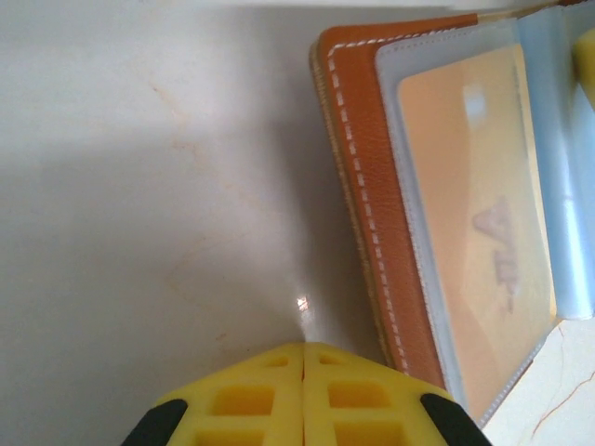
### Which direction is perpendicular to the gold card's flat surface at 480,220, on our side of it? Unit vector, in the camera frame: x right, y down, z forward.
(0.58, 0.03, -0.82)

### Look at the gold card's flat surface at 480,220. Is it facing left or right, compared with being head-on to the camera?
right

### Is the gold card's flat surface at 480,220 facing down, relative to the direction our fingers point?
nope

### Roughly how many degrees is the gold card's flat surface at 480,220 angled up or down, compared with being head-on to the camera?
3° down

